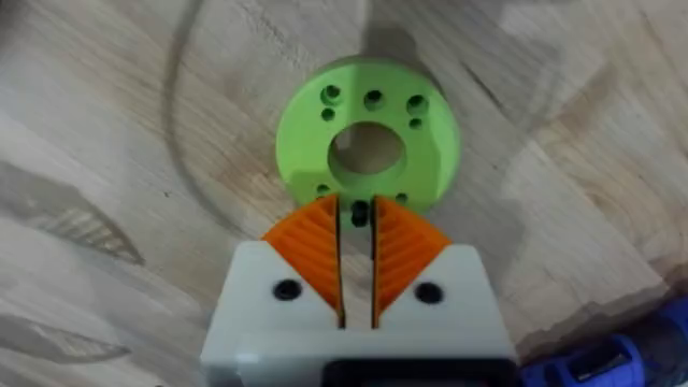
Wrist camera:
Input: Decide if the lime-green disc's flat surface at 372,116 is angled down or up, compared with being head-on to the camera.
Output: down
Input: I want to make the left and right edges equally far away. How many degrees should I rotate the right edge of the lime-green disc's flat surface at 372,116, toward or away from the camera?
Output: 0°
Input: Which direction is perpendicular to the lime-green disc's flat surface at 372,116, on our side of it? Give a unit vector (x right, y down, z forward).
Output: [-0.07, 0.50, -0.86]
